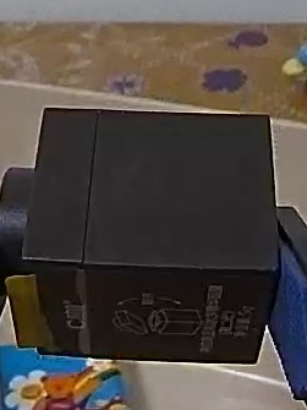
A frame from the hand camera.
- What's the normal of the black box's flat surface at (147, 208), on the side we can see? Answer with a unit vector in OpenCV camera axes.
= x=0.04, y=-0.60, z=-0.80
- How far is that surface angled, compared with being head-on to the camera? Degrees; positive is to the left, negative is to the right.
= -2
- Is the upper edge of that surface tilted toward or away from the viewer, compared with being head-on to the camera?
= Away from the viewer
